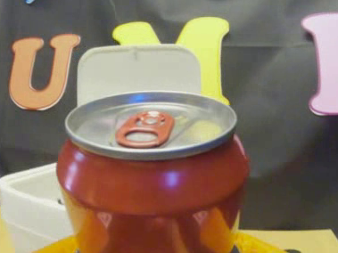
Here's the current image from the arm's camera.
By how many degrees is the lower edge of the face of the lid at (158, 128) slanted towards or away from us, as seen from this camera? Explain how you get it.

Normal (right, down, forward): (-0.03, -0.89, -0.46)
Result: 62 degrees towards

